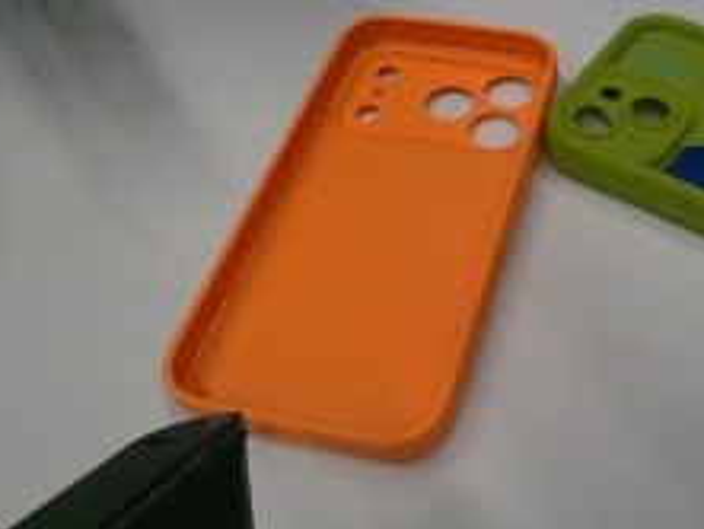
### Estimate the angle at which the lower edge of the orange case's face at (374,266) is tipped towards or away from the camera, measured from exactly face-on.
39° towards the camera.

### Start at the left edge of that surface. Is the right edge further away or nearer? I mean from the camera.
Nearer.

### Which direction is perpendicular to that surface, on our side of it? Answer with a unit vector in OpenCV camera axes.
[-0.22, -0.61, -0.76]

